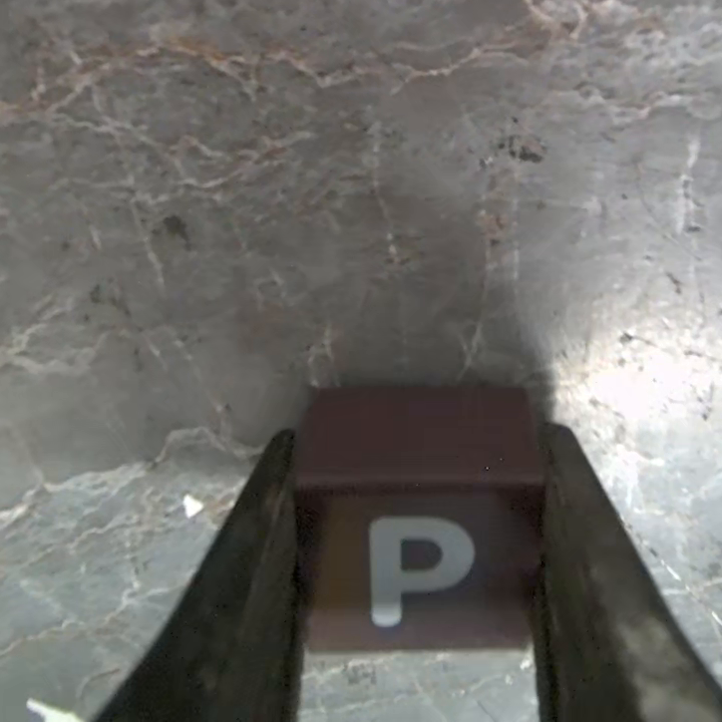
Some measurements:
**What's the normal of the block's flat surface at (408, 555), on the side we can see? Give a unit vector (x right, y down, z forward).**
x=-0.08, y=0.56, z=-0.82

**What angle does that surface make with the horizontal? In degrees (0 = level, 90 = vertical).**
0°

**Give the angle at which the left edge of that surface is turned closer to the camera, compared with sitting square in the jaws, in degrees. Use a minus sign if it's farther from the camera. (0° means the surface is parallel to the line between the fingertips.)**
0

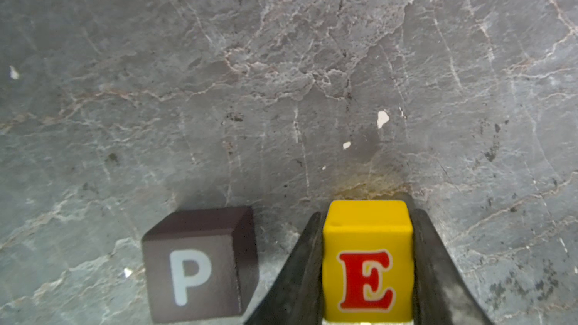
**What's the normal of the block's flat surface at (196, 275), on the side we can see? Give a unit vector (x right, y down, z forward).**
x=-0.20, y=0.35, z=-0.91

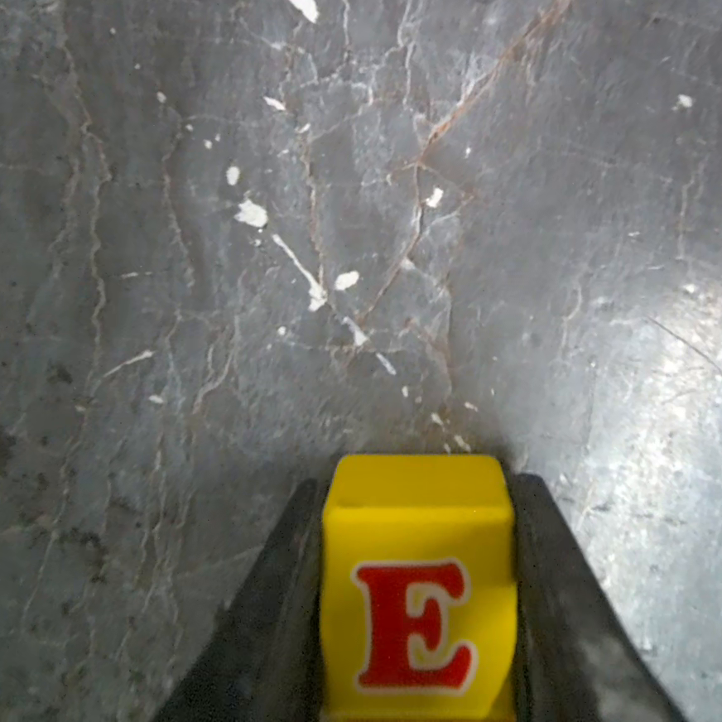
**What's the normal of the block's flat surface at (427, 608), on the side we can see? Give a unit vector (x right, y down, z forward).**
x=-0.08, y=0.15, z=-0.99

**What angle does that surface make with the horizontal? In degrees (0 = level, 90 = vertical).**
6°

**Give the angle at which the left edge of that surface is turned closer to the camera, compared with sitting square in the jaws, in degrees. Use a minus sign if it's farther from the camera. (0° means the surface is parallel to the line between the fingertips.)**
2

